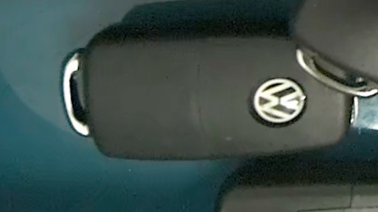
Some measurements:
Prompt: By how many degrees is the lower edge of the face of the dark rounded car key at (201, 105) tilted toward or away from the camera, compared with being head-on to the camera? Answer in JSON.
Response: {"direction": "away", "degrees": 28}

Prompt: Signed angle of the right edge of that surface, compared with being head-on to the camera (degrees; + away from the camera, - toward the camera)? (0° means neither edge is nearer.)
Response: -19

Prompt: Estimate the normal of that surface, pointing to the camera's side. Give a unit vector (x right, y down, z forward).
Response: (-0.30, 0.45, -0.84)

